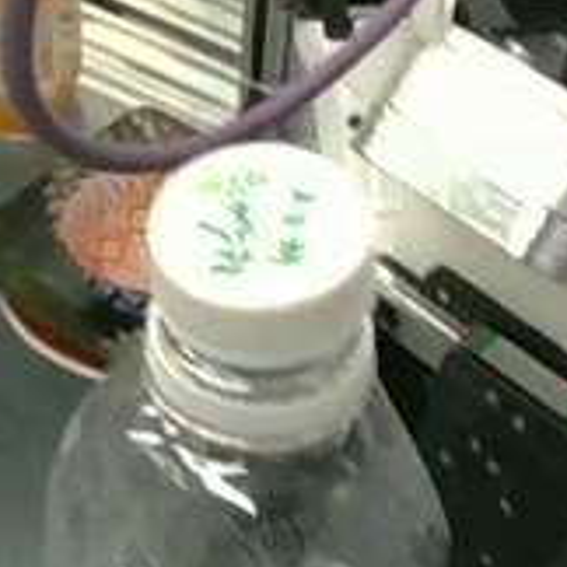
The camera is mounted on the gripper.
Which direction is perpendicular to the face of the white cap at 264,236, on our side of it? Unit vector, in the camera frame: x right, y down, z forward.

(-0.06, -0.60, -0.80)

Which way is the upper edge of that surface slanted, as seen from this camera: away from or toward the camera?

Away from the camera.

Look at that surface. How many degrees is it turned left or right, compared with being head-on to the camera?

5 deg left.

